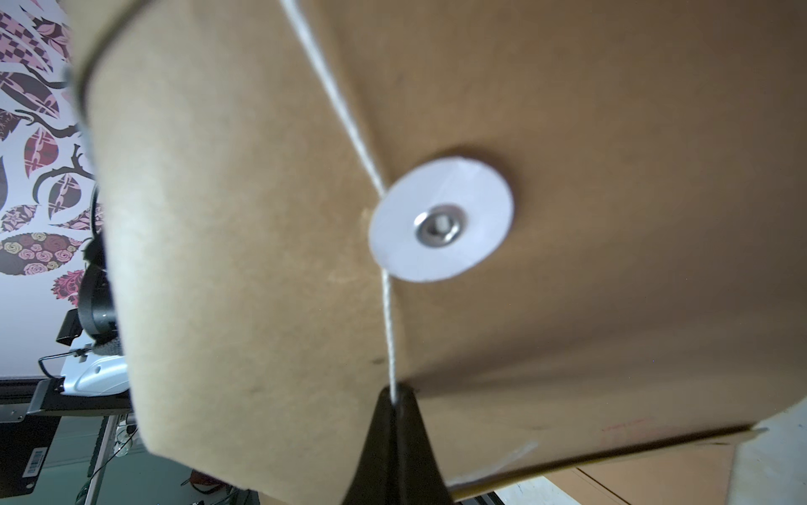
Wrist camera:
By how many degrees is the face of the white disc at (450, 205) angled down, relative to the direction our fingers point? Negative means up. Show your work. Normal (right, down, forward): x=-0.03, y=0.61, z=-0.79
Fingers: x=-0.02, y=-0.47, z=0.88
Result: 10
